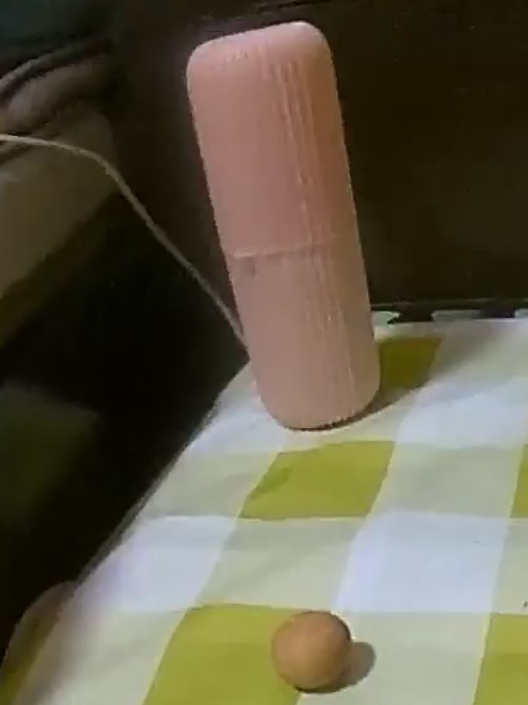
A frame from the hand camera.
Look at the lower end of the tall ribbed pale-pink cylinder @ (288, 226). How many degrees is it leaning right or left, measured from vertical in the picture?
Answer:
Right by 11 degrees
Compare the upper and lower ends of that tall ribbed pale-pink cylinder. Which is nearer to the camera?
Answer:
Upper
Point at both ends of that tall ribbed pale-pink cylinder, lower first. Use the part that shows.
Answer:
(329, 427) and (251, 29)
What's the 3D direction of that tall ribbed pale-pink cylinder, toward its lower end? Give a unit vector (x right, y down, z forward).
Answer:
(0.23, 0.90, 0.37)
